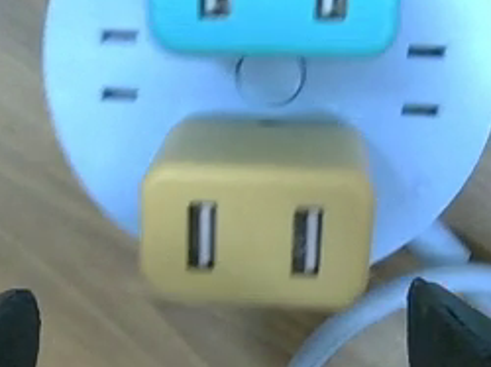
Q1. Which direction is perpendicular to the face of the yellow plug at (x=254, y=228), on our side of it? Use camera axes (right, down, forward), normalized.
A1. [-0.04, 0.27, -0.96]

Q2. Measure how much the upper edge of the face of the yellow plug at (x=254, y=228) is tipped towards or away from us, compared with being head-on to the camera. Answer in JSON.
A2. {"direction": "towards", "degrees": 19}

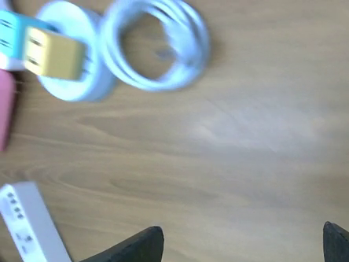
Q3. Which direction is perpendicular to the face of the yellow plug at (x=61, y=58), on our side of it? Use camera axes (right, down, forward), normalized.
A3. [0.72, 0.35, -0.59]

